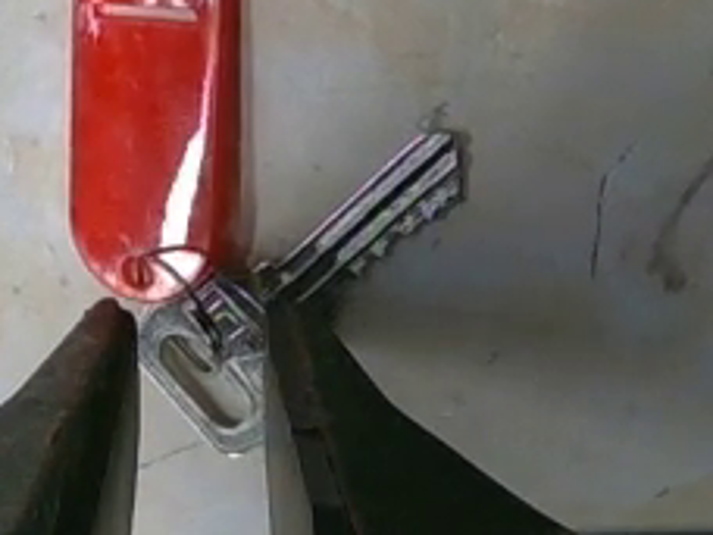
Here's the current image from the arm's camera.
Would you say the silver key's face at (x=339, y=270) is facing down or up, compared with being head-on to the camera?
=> Down
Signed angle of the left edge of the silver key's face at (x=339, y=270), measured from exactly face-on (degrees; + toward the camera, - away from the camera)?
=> -18
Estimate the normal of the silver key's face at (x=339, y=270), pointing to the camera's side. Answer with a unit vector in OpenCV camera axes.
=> [-0.28, 0.35, -0.89]
